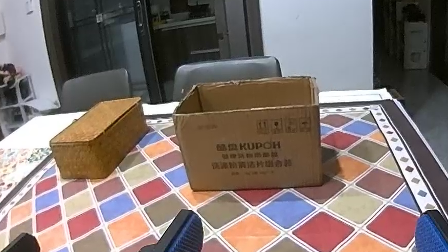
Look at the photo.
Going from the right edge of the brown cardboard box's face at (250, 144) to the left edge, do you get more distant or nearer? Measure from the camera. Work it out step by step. Normal (right, down, forward): [-0.21, 0.45, -0.87]
Result: More distant
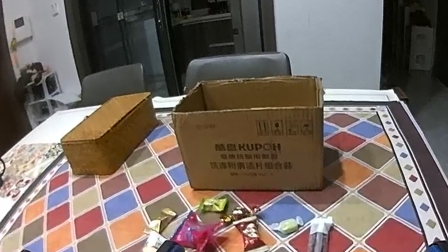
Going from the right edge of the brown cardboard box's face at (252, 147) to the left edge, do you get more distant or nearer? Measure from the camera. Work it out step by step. Normal (right, down, forward): [-0.27, 0.48, -0.83]
Result: More distant
